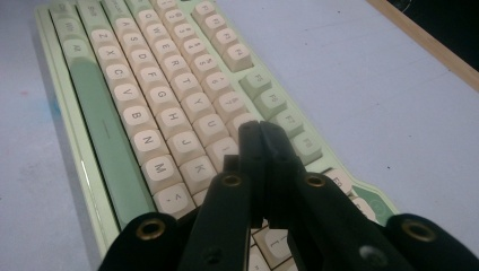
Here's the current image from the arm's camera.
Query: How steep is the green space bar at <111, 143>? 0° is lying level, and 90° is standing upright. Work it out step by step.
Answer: Ends: upper <81, 60>; lower <140, 220>
Axis, lower to upper (right, down, forward): [-0.50, -0.78, 0.39]
Up: [0.21, -0.53, -0.82]
Result: 1 degree
